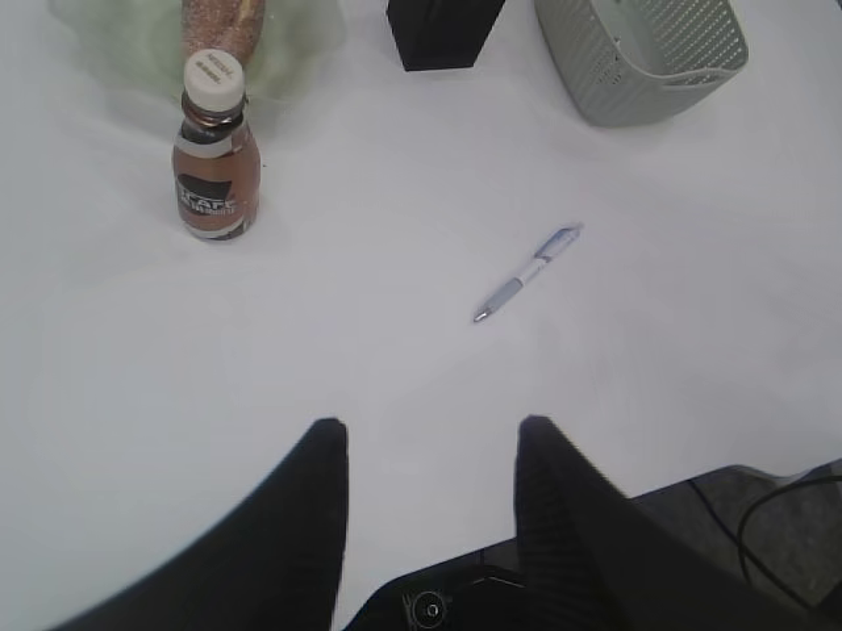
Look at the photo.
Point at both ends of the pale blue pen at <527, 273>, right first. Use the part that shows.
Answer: <580, 222> and <475, 322>
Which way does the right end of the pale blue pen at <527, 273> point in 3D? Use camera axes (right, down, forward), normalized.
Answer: (0.68, -0.61, 0.42)
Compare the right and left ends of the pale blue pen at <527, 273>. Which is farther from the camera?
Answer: the right end
